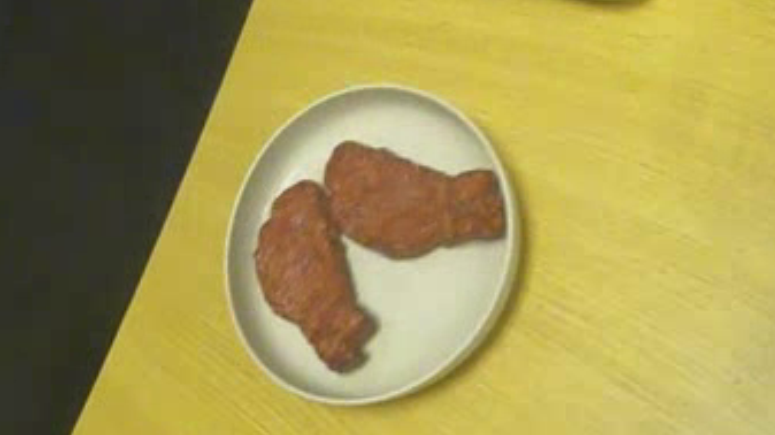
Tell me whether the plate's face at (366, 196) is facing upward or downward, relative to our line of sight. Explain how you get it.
Normal (right, down, forward): (-0.54, -0.30, -0.79)
Result: up

